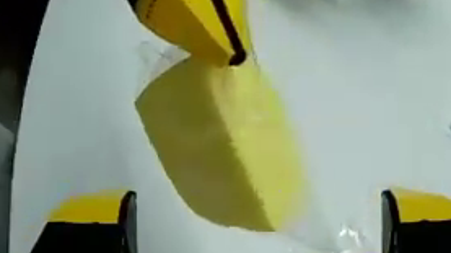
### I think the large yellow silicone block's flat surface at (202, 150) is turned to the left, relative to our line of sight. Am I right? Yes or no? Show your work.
Normal (right, down, forward): x=-0.69, y=0.36, z=-0.63
Result: yes

